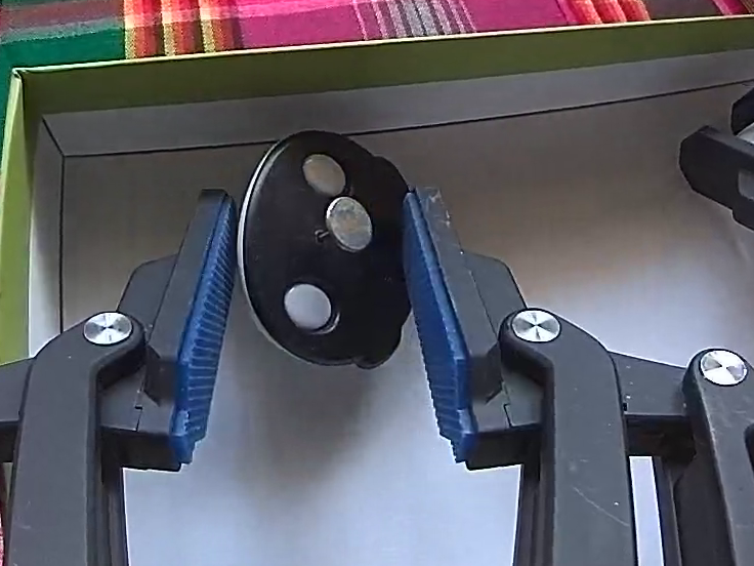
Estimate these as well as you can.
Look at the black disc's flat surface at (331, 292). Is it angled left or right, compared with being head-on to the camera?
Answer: right
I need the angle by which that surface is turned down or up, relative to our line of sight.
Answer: down by 2°
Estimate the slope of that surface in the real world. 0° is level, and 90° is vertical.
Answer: 25°
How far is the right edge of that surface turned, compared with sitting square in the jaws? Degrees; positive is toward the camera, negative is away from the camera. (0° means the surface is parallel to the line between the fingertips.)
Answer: -24
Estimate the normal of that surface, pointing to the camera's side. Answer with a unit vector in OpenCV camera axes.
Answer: (0.50, 0.02, -0.87)
